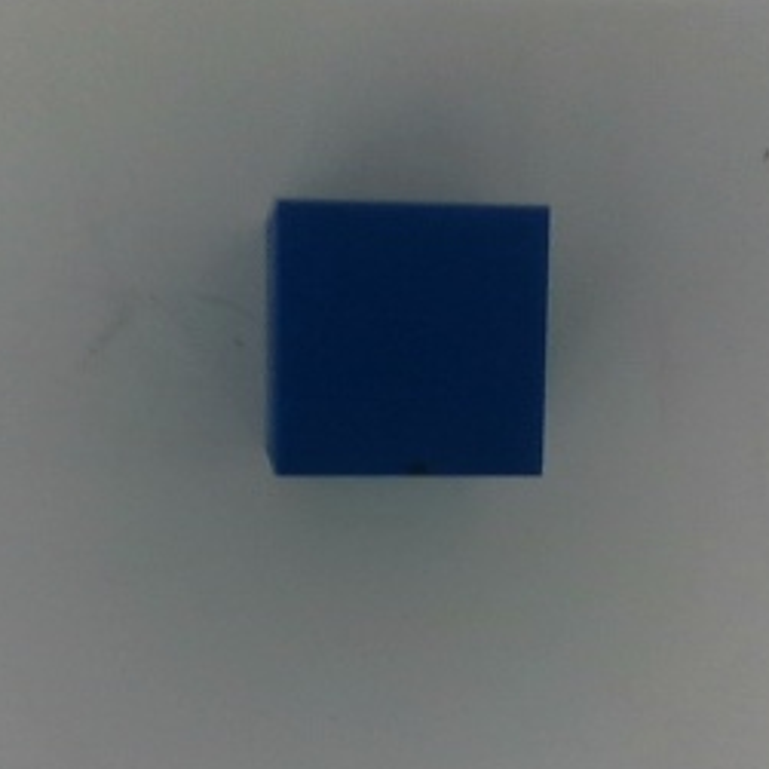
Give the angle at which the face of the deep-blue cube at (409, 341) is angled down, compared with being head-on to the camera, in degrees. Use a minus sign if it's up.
-3
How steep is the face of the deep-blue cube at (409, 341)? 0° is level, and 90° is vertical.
3 deg
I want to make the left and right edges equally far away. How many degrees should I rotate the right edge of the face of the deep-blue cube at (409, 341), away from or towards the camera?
turn it towards the camera by 6 deg
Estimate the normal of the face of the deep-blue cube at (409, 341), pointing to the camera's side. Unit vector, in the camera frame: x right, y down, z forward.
(0.08, -0.01, -1.00)
